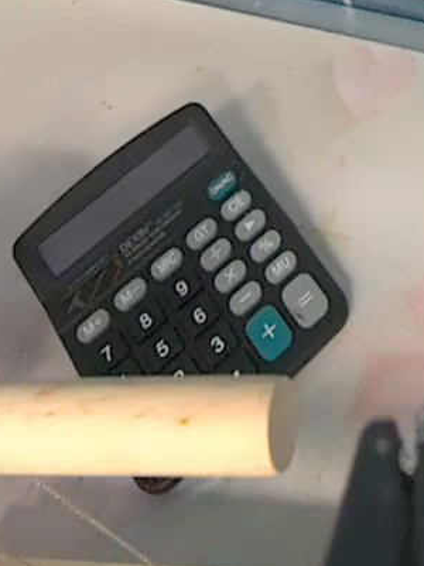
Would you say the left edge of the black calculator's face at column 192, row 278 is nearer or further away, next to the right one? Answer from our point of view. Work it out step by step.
Normal (right, down, forward): x=-0.27, y=-0.34, z=-0.90
Result: Further away
